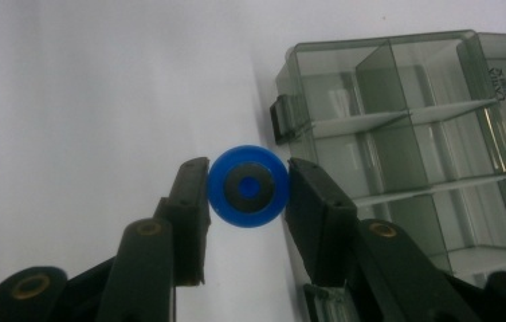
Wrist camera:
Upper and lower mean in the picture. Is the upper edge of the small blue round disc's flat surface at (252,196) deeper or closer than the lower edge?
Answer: closer
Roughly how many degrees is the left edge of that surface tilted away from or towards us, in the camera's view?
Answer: 0 deg
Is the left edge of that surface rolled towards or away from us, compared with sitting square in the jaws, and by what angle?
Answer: away by 7 deg
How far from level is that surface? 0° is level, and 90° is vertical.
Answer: 24 deg
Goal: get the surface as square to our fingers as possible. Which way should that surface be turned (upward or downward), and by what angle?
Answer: turn it down by 7 deg
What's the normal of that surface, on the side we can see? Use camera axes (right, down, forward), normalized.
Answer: (0.00, 0.17, -0.98)
